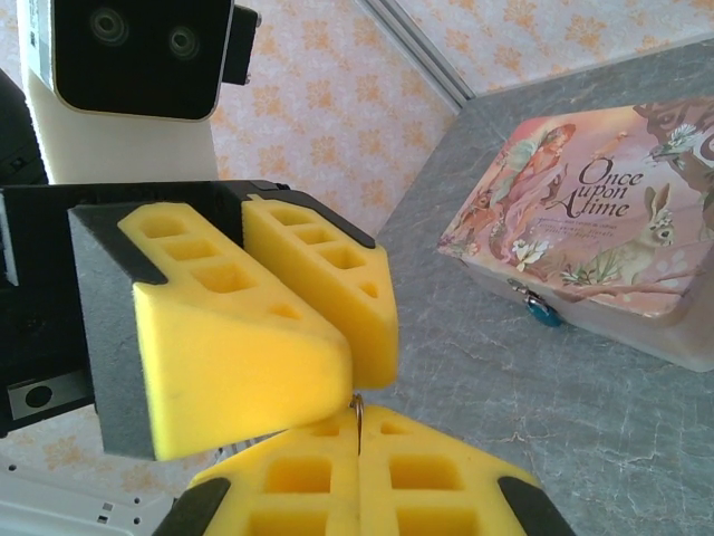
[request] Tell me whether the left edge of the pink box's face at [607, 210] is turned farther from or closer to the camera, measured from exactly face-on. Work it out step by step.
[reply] Normal (right, down, forward): [-0.72, -0.53, -0.44]
Result: farther from the camera
